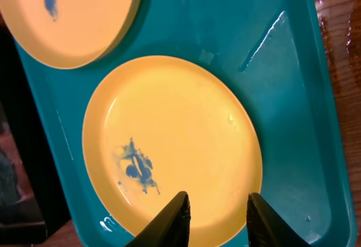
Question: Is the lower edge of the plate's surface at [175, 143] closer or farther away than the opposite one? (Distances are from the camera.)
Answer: Farther away.

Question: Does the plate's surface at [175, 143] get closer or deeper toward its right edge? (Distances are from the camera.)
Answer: Closer.

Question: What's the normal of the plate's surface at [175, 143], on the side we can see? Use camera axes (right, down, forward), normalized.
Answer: x=-0.46, y=0.17, z=-0.87

